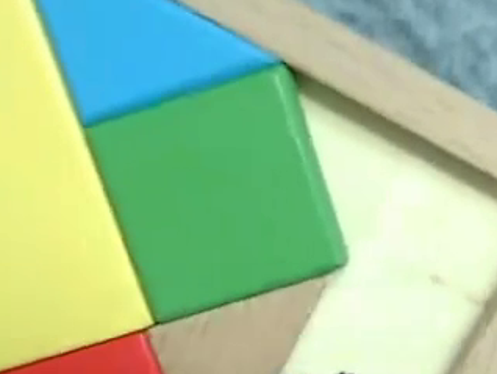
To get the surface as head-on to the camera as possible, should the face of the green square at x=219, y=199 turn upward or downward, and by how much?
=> Turn it up by 5 degrees
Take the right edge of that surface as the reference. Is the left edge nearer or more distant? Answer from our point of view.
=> More distant
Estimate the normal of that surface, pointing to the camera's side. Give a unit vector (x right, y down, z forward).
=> (-0.25, 0.07, -0.97)
